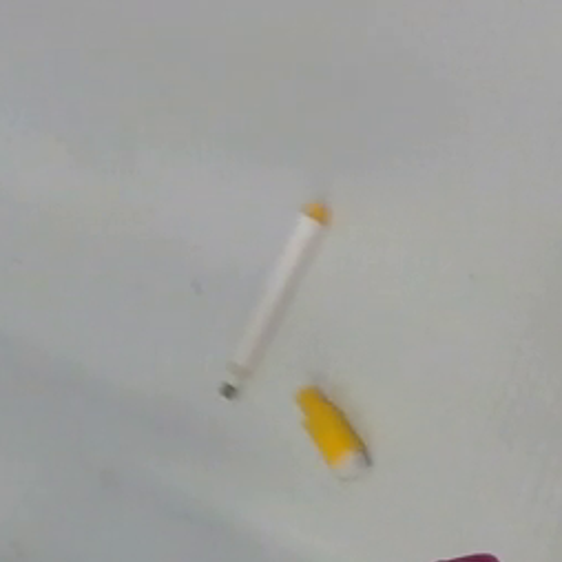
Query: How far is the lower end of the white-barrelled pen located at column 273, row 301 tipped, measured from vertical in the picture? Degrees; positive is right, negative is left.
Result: -27
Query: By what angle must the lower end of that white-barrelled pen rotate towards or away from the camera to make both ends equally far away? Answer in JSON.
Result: {"turn": "towards", "degrees": 7}
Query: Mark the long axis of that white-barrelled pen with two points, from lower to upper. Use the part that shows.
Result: column 225, row 397 and column 322, row 203
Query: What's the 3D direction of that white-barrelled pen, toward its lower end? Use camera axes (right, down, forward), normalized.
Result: (-0.47, 0.88, 0.10)
